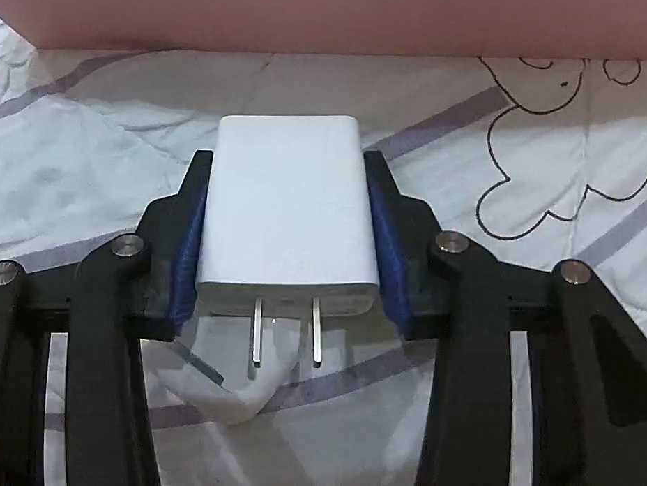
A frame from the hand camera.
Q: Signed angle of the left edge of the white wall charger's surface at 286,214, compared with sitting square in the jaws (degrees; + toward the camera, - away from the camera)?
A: 1
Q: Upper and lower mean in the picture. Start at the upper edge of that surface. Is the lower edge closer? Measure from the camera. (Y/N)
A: Y
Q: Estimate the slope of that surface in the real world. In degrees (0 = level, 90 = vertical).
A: 25°
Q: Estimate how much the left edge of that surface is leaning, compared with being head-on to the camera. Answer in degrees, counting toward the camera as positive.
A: 1
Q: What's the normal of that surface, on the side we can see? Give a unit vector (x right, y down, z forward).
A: x=0.08, y=-0.46, z=-0.88
